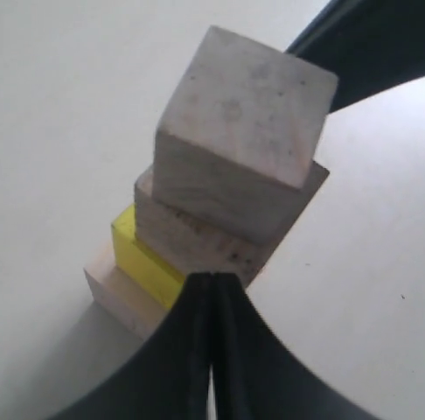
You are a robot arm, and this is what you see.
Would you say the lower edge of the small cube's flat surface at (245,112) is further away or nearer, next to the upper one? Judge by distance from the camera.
Nearer.
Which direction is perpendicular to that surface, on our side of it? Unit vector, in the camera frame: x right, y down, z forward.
x=0.06, y=-0.39, z=-0.92
